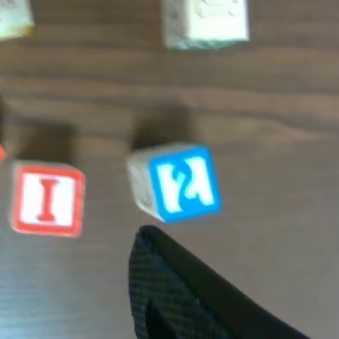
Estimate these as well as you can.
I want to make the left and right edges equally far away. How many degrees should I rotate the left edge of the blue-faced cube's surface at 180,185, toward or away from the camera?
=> turn it 24° away from the camera
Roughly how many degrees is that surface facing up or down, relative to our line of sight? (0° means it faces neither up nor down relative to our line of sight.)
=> 8° down
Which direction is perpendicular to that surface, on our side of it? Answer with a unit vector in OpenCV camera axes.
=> [0.39, 0.10, -0.92]
